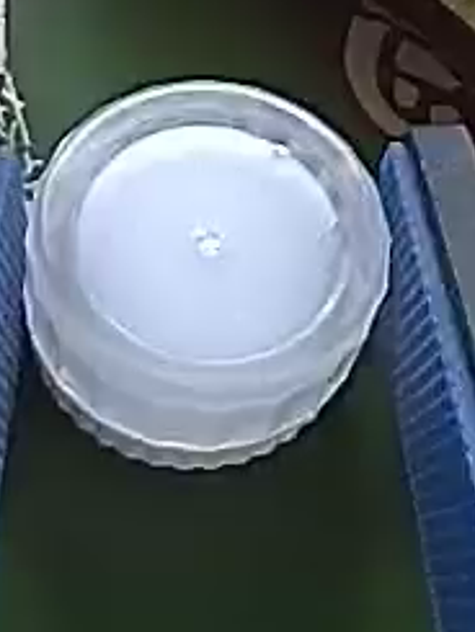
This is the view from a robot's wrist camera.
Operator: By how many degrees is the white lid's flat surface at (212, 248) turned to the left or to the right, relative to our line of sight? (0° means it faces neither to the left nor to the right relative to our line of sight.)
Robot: 10 degrees right
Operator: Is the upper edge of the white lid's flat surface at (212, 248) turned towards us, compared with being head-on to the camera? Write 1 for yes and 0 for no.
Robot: 0
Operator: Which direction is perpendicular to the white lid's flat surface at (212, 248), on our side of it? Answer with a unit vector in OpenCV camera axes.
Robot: [0.19, -0.23, -0.95]
